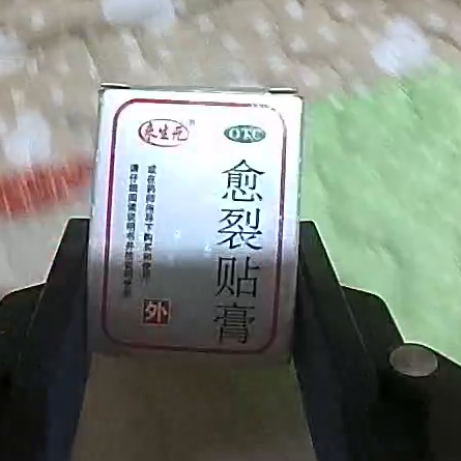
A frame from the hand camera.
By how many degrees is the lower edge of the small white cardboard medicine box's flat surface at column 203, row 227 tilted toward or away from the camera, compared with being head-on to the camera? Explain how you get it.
Normal (right, down, forward): (0.03, -0.01, -1.00)
Result: Toward the camera by 1°.
